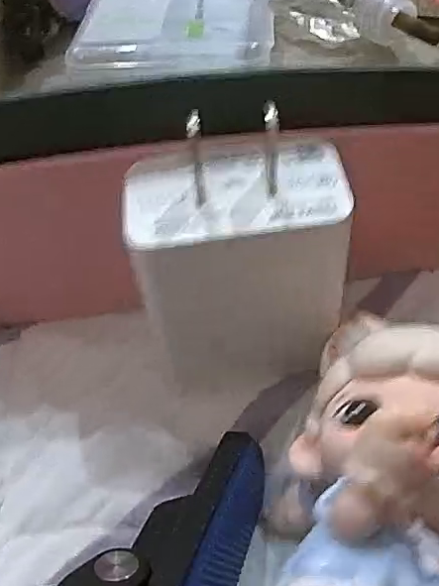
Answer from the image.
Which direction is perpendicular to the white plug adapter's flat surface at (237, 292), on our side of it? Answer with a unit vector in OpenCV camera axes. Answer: [0.13, 0.74, -0.66]
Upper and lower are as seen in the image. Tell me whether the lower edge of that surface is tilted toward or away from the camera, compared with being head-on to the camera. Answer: away
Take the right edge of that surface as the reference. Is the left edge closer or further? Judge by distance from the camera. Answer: closer
